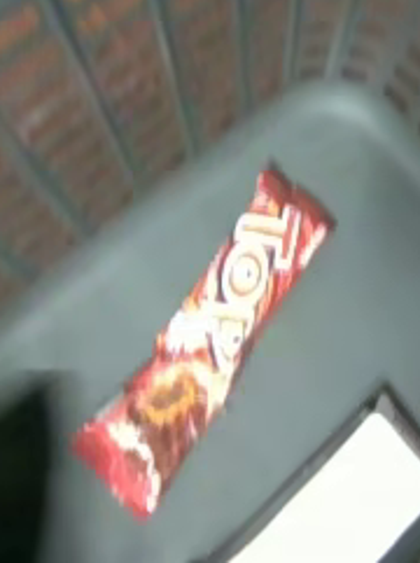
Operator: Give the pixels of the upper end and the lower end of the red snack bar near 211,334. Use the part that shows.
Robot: 307,191 and 105,493
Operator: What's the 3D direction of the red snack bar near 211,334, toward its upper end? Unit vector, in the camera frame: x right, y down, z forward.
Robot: (0.57, -0.82, 0.09)
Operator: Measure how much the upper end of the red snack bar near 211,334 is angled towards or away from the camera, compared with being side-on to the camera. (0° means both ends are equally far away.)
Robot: Away from the camera by 2 degrees.
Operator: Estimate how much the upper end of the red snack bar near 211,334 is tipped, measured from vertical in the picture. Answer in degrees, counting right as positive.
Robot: 34
